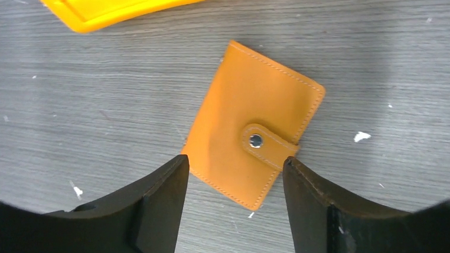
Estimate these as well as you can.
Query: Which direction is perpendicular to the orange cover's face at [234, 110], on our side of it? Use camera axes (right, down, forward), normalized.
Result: x=-0.35, y=0.12, z=-0.93
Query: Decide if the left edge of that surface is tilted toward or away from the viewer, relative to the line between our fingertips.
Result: away from the viewer
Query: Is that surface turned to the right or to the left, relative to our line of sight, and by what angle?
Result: to the left by 19°
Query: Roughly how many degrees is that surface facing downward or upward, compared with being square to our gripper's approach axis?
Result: upward by 42°
